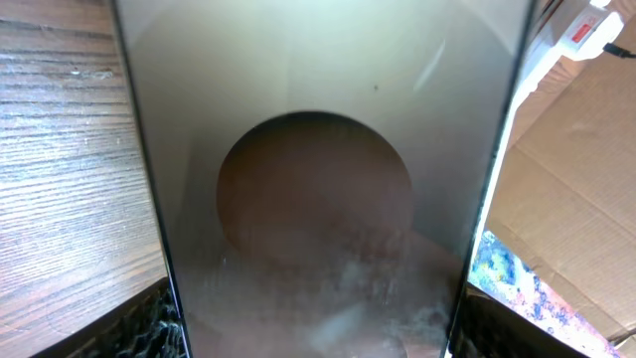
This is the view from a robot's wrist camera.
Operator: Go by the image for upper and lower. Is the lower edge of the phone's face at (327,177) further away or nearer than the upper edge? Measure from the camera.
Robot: Further away.
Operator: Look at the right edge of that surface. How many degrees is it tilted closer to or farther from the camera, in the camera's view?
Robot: Closer by 3°.
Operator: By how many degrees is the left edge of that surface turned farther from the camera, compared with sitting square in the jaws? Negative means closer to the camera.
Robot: 4
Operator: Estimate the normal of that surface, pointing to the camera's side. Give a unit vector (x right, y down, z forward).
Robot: [-0.07, 0.39, -0.92]
